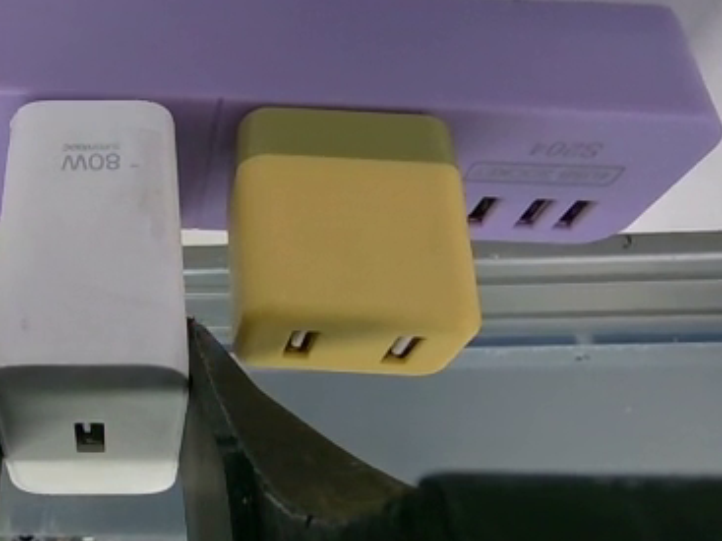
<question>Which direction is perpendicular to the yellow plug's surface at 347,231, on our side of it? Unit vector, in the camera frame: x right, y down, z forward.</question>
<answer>[0.21, -0.45, -0.87]</answer>
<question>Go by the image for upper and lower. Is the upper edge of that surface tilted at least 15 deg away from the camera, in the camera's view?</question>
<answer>Yes.</answer>
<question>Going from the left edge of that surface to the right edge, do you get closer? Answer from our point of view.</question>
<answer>No.</answer>
